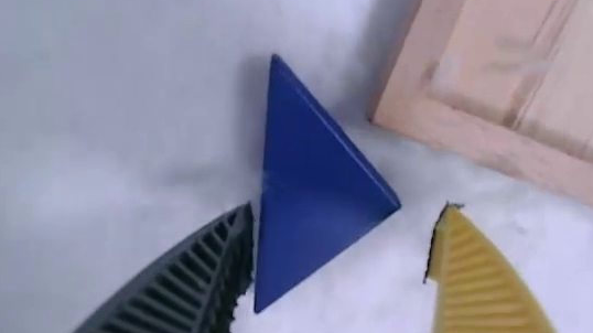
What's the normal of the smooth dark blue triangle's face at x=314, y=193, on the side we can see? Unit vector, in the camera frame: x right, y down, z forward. (0.02, 0.32, -0.95)
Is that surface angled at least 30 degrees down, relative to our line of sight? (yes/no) No.
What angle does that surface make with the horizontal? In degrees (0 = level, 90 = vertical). 2 degrees.
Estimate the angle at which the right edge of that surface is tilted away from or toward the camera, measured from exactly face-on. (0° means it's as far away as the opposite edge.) 3 degrees away.
